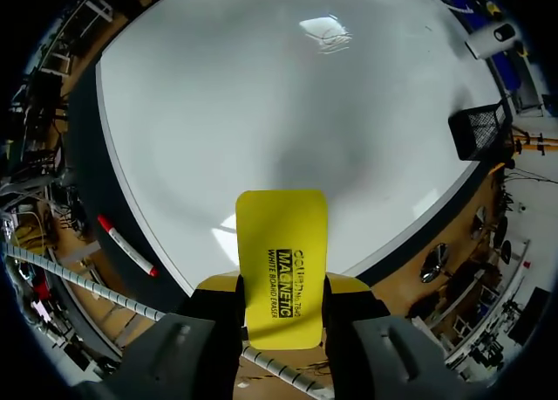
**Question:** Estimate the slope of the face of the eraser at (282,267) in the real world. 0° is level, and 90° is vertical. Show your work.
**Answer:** Normal (right, down, forward): x=-0.04, y=-0.01, z=-1.00
Up: x=-0.01, y=0.18, z=-0.98
Result: 11°.

